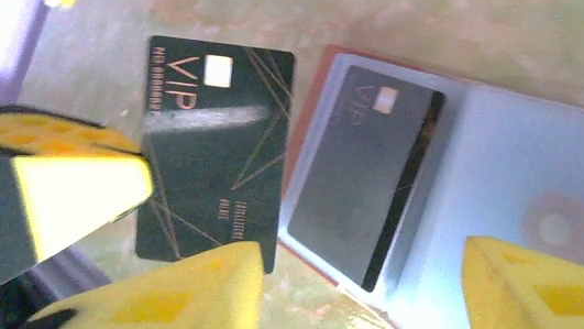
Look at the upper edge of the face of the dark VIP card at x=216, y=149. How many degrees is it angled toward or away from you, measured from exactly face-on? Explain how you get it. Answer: Normal (right, down, forward): (-0.11, 0.28, -0.95)
Result: 15° toward
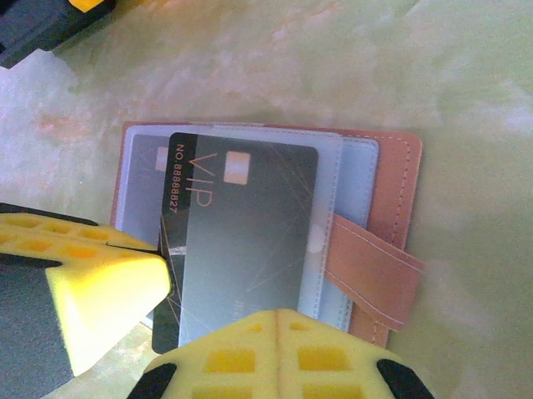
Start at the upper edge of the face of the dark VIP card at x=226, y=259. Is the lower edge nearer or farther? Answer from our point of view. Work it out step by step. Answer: Normal (right, down, forward): (-0.28, 0.07, -0.96)
Result: farther
